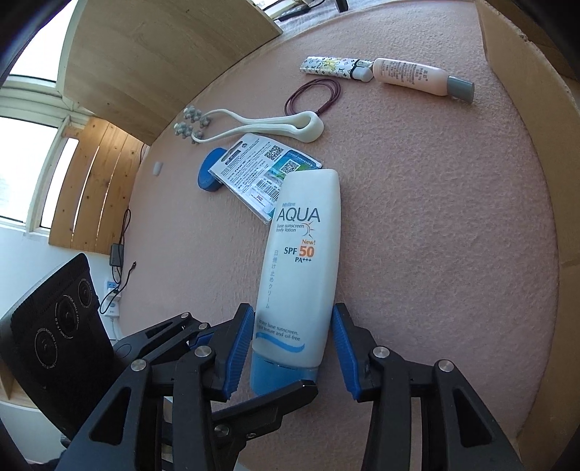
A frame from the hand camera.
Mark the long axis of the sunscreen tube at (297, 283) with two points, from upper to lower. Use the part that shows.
(314, 166) and (277, 399)
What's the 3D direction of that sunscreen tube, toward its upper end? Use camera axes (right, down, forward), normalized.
x=0.16, y=-0.96, z=0.23
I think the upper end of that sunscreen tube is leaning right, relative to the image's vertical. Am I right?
yes
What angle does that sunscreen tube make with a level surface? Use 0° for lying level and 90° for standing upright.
5°
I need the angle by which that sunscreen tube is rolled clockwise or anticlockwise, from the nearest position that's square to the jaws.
clockwise by 10°
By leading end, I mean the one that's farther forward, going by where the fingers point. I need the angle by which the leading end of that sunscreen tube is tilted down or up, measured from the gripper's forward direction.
up by 66°
